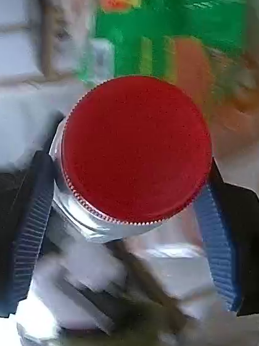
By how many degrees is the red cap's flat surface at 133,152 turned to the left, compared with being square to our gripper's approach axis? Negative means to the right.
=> 0
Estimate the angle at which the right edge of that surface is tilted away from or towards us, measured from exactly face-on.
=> Away by 3 degrees
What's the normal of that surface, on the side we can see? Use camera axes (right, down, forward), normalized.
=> (0.04, 0.02, -1.00)
